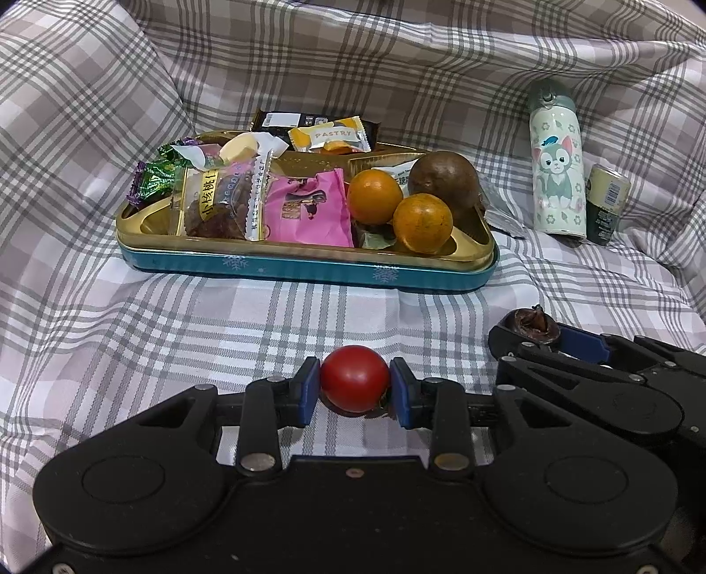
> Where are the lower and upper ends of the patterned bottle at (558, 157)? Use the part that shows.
(561, 237) and (546, 78)
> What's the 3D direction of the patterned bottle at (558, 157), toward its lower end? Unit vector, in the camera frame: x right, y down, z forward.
x=-0.06, y=1.00, z=0.04
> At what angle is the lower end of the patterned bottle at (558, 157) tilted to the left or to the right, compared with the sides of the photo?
5 degrees right
